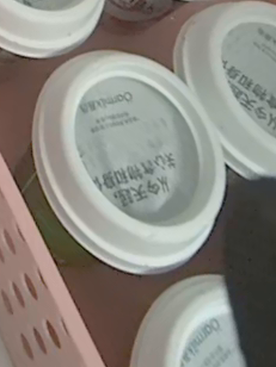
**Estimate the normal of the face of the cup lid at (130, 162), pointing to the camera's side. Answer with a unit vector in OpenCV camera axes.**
(0.44, -0.26, -0.86)

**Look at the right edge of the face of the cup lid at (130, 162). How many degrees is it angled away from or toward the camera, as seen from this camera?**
Away by 27 deg

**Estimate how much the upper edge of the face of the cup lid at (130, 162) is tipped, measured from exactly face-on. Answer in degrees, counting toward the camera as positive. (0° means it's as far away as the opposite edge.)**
-18

